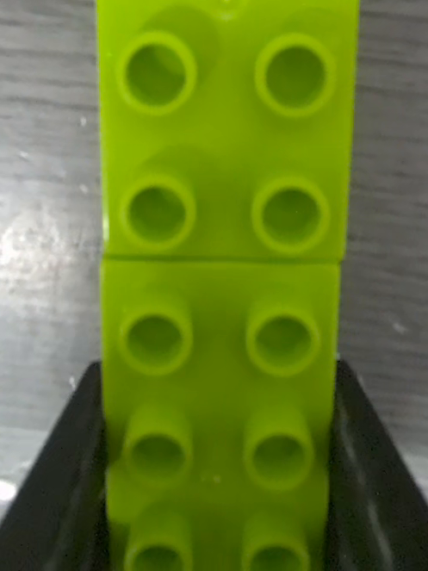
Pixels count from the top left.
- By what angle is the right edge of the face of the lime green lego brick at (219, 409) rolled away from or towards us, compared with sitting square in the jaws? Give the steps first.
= Normal (right, down, forward): x=-0.01, y=0.47, z=-0.88
Line between the fingertips: x=1.00, y=0.01, z=-0.02
Result: away from us by 1 degree
